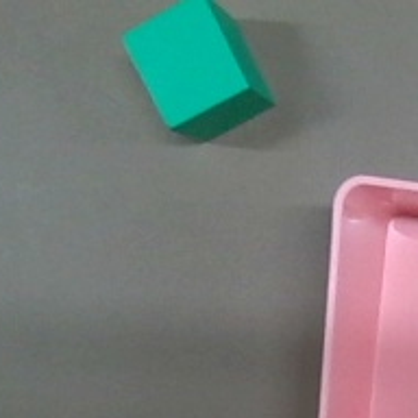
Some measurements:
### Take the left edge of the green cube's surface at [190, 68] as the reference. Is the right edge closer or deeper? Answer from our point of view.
closer

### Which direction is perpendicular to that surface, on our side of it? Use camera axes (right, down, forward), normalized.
x=-0.32, y=-0.03, z=-0.95

